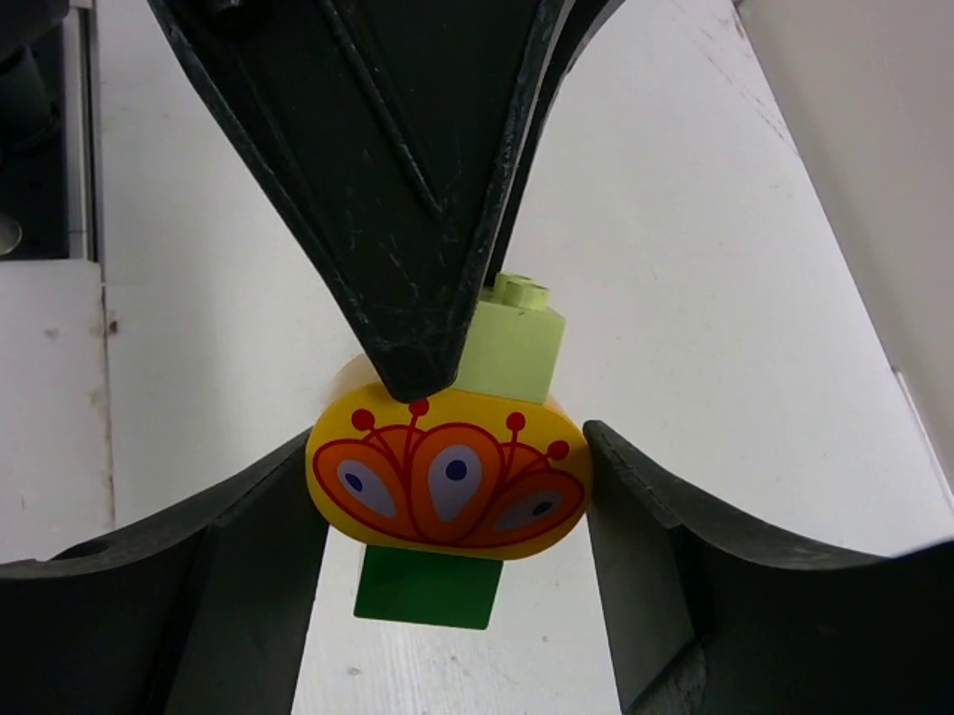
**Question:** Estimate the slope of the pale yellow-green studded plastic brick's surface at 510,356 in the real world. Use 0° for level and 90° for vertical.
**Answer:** 34 degrees.

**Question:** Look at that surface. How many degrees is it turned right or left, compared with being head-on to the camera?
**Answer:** 12 degrees right.

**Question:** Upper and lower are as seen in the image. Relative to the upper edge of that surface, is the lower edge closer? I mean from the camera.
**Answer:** No.

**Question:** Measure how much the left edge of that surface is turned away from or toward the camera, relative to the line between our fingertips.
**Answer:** 9 degrees toward.

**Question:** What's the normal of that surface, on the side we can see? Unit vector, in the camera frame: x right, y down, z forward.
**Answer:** [0.15, 0.19, -0.97]

